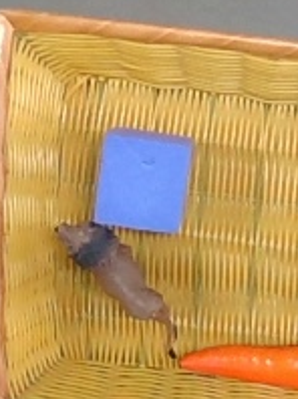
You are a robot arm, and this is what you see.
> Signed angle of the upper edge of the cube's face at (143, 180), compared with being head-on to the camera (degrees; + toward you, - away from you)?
3
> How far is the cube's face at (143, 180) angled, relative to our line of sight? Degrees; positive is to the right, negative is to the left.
0
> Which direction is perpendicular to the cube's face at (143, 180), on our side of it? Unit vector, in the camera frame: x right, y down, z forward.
x=0.00, y=0.07, z=-1.00
